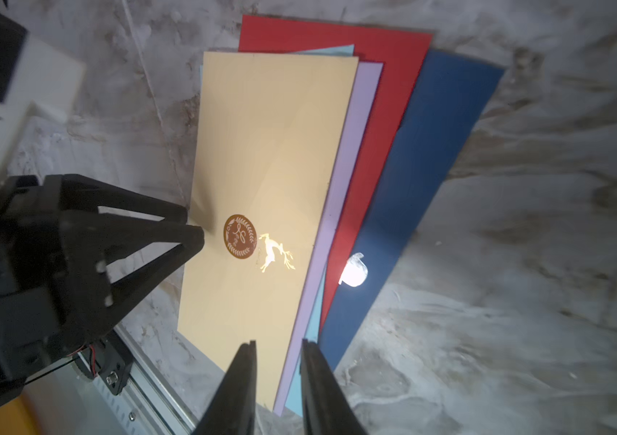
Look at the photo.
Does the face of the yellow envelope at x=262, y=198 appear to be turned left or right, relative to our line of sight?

Left.

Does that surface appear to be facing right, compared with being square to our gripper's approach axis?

No.

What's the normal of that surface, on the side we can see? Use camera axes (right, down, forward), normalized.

[-0.35, 0.17, -0.92]

